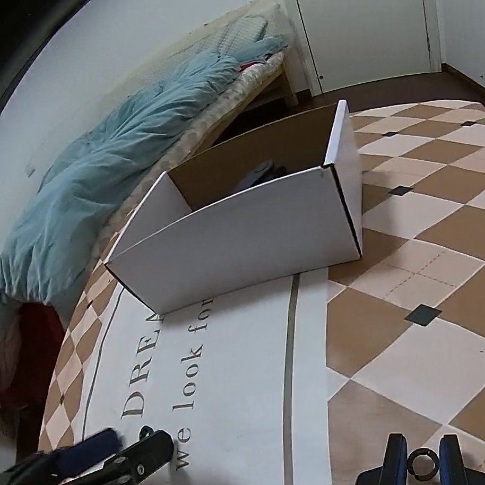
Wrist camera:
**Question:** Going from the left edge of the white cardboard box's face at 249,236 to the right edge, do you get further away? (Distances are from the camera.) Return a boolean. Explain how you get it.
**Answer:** Normal (right, down, forward): (-0.19, 0.68, -0.71)
Result: False

